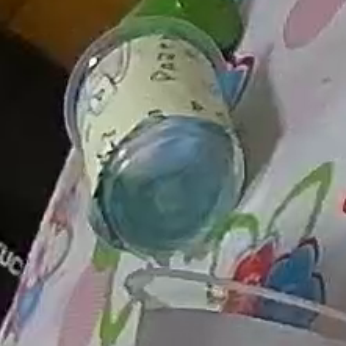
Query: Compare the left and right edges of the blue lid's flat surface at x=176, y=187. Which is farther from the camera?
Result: the right edge
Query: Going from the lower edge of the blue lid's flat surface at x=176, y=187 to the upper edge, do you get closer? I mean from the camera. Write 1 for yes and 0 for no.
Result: 1
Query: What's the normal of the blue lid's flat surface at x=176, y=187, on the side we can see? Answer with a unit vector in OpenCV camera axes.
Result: x=0.17, y=0.55, z=-0.82
